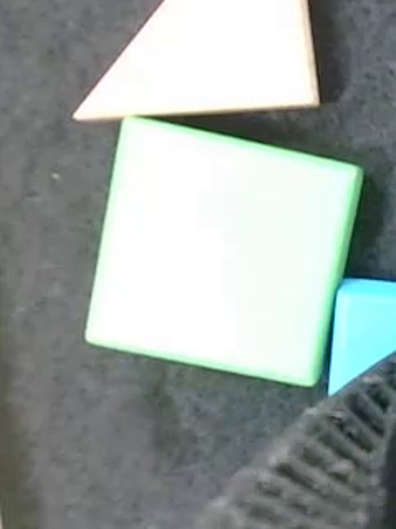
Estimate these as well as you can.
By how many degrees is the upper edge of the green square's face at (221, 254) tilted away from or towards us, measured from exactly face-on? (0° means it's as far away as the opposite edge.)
towards us by 6°
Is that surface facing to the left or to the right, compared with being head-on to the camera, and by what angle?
to the left by 19°
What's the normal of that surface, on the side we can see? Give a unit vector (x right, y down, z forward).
[-0.35, 0.11, -0.93]
